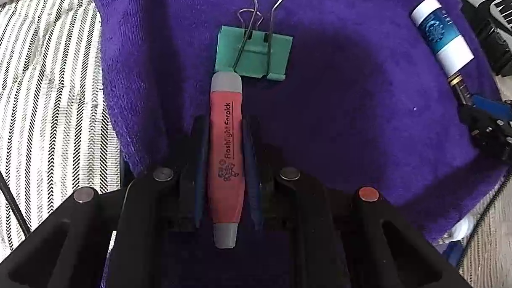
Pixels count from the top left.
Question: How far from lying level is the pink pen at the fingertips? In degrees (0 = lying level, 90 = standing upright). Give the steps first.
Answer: Ends: lower (x=226, y=248); upper (x=224, y=71)
Axis, upper to lower (right, down, forward): (0.06, 0.96, -0.27)
Up: (0.24, -0.22, -0.95)
Result: 3 deg

